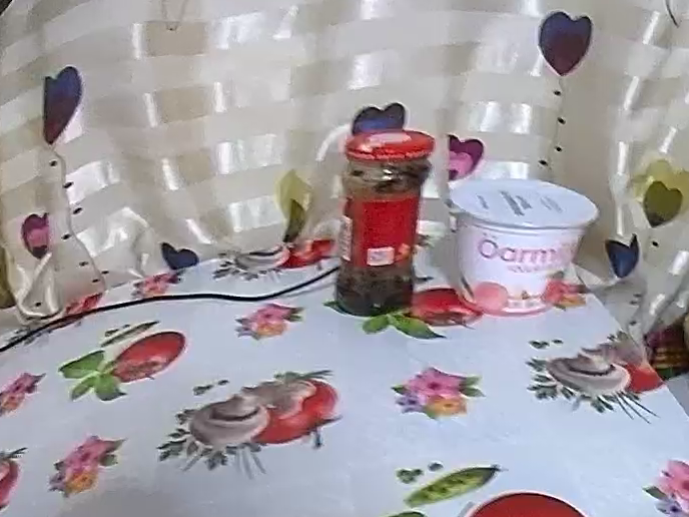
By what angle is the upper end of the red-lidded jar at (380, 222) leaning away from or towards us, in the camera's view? towards us by 22 degrees
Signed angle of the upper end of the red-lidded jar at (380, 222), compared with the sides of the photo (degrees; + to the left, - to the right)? -8
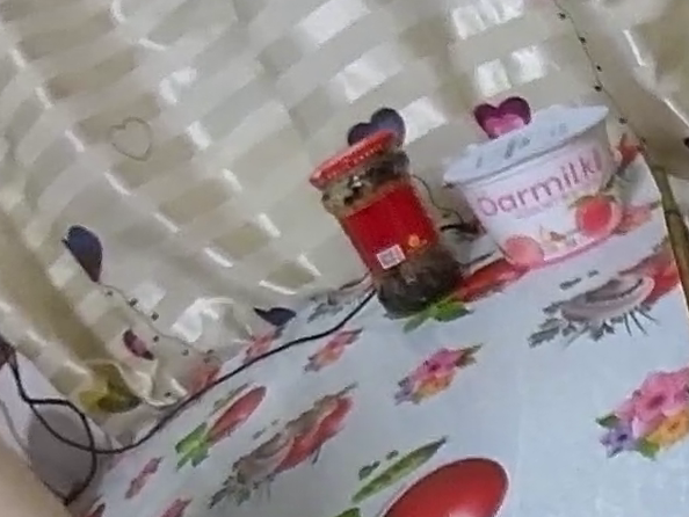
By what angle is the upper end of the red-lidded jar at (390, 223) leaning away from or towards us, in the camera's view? towards us by 12 degrees
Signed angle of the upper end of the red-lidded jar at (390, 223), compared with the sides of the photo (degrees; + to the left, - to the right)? 26
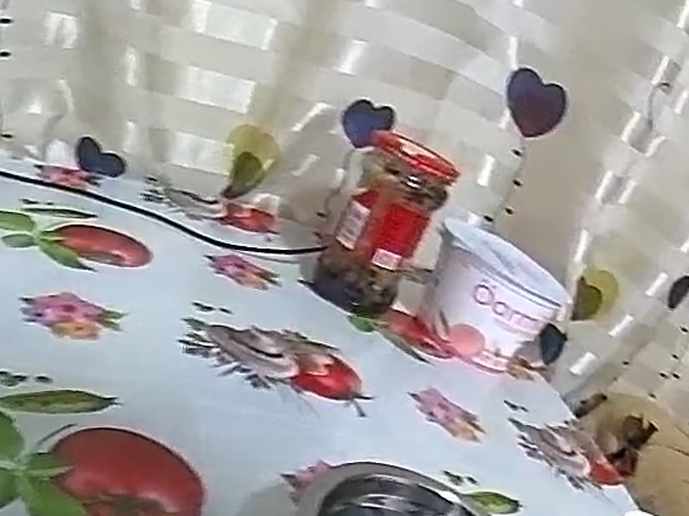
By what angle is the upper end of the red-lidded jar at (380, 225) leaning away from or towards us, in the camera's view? towards us by 14 degrees
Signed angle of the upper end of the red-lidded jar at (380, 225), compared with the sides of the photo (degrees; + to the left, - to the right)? -26
